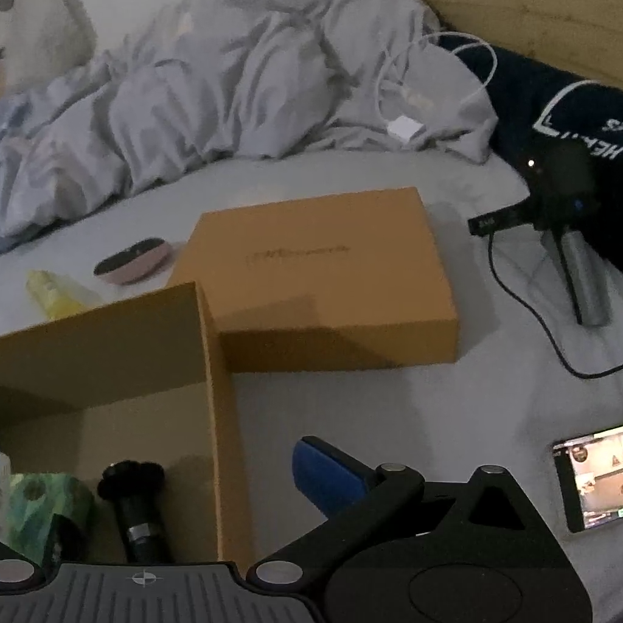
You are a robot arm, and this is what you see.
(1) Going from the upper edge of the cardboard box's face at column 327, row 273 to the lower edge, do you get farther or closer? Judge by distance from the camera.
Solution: Closer.
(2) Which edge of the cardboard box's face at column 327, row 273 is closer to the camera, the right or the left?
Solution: Right.
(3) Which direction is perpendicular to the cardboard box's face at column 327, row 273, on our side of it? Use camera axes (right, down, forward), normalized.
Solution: x=-0.15, y=-0.76, z=-0.63
